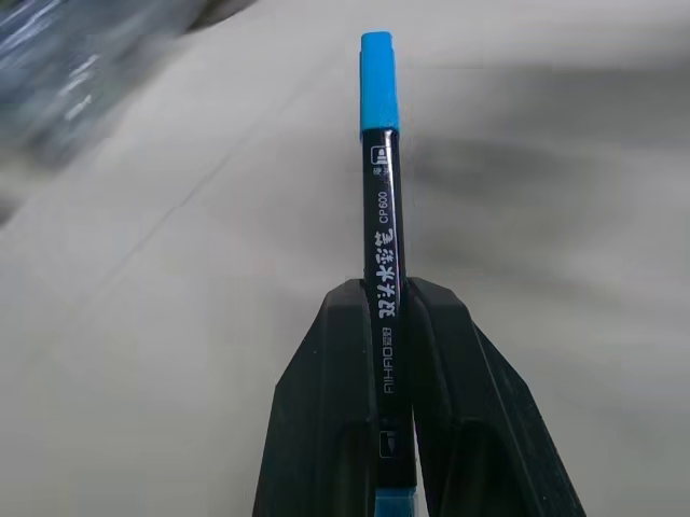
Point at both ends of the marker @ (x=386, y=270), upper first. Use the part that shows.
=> (x=374, y=32) and (x=397, y=516)
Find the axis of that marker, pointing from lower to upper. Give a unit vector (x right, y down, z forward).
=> x=0.00, y=-0.91, z=0.42
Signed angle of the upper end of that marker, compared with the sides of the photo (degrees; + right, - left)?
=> -3
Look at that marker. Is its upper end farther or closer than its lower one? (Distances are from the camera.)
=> Farther.
